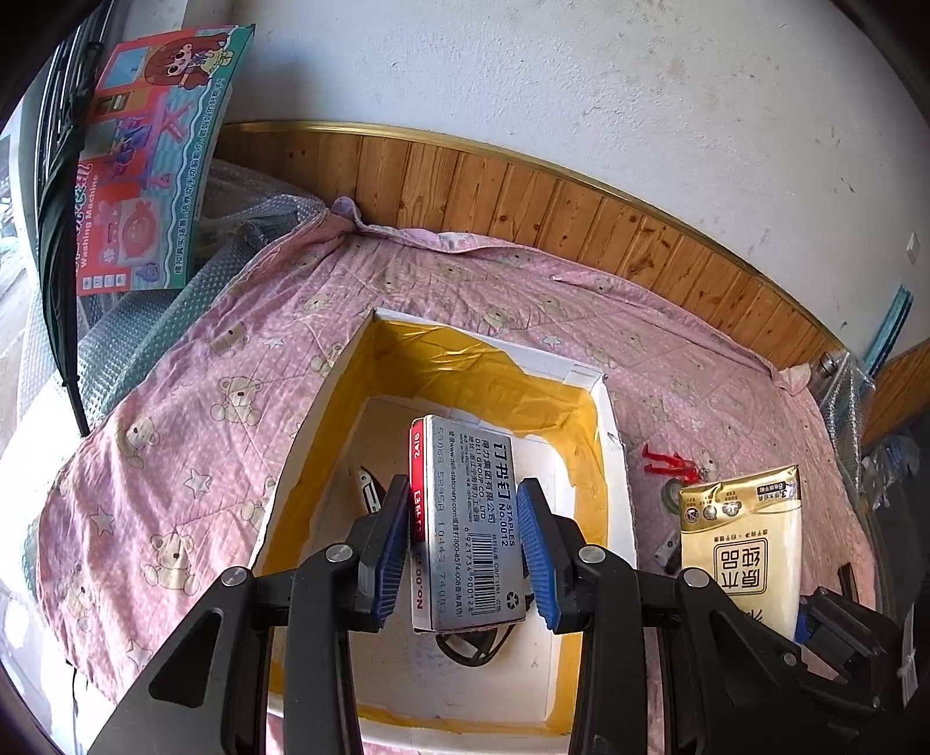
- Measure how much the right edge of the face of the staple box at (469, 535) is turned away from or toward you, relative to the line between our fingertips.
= 27 deg away.
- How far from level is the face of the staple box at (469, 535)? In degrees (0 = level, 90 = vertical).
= 19 deg.
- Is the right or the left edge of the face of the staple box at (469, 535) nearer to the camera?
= Left.
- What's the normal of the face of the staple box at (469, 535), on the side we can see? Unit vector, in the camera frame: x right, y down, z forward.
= [0.47, -0.45, -0.76]
